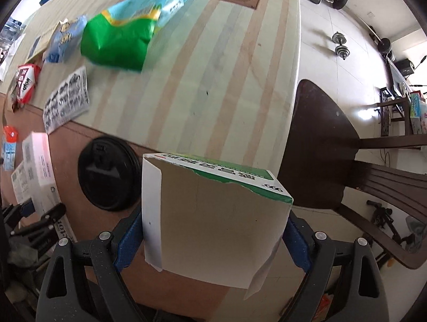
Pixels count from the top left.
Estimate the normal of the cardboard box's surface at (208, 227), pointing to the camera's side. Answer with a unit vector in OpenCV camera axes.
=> [-0.09, 0.03, -1.00]
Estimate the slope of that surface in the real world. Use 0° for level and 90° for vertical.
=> 9 degrees
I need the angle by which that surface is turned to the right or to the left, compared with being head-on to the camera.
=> to the left by 7 degrees
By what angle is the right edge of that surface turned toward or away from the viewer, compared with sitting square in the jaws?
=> toward the viewer by 5 degrees
